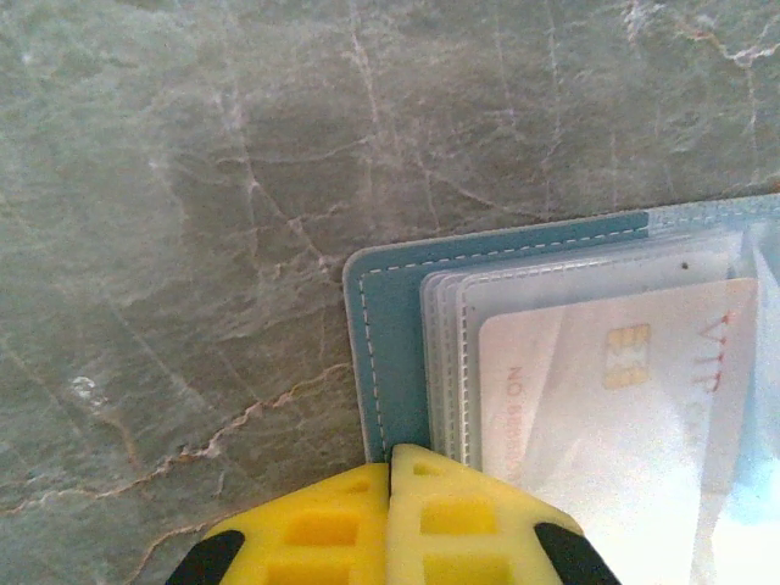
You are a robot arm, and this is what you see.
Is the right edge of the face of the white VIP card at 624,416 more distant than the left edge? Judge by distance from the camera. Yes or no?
yes
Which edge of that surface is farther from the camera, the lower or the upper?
lower
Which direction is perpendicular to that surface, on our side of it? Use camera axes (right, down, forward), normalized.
x=0.24, y=0.22, z=-0.95
